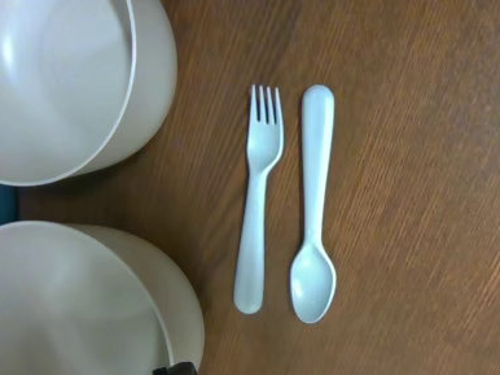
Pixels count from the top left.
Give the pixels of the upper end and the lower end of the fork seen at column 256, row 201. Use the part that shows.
column 269, row 87 and column 244, row 313
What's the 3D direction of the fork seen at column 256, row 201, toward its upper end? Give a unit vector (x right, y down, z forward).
(0.12, -0.99, -0.11)
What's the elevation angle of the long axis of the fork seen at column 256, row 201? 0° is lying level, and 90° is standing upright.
1 deg.
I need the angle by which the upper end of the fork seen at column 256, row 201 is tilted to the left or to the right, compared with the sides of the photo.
Right by 6 deg.
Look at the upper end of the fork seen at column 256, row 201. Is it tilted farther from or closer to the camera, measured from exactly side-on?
Closer.
